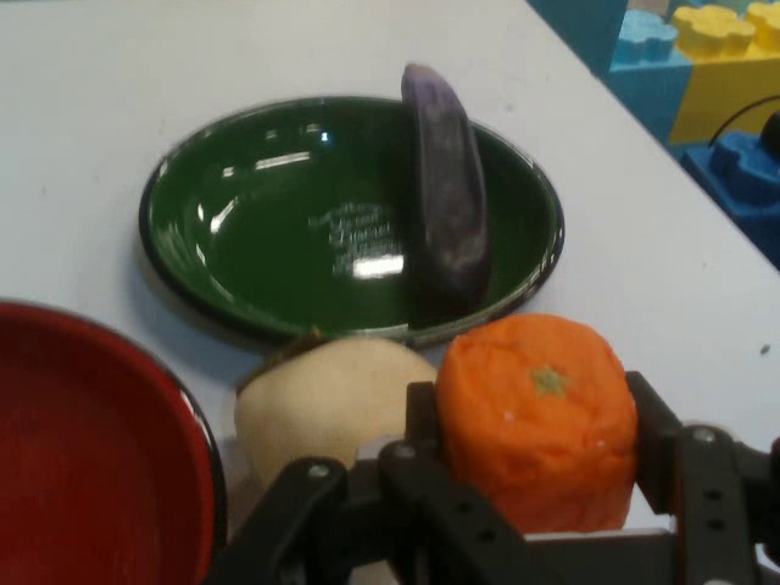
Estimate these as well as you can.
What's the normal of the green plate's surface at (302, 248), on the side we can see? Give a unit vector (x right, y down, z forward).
[0.07, -0.70, -0.71]
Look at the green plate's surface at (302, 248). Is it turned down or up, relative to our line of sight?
up
